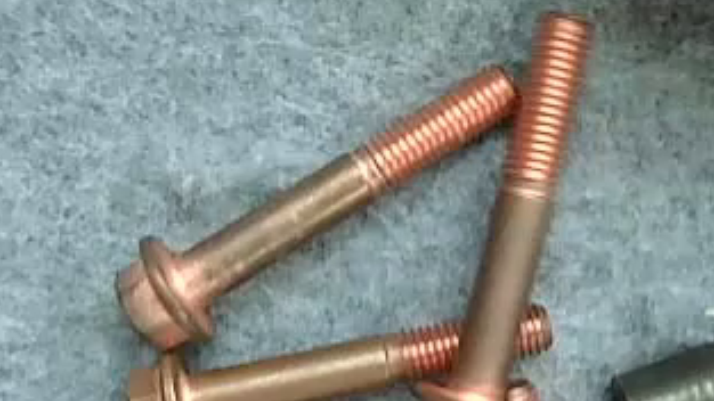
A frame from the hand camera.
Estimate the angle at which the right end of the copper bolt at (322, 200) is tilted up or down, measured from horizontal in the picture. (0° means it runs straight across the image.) 31° up
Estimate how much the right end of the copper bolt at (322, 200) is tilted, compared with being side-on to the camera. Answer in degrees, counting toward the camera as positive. 1
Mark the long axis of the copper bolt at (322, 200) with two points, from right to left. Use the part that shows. (514, 84) and (128, 316)
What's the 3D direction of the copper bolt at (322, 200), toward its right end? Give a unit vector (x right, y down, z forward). x=0.86, y=-0.52, z=0.01
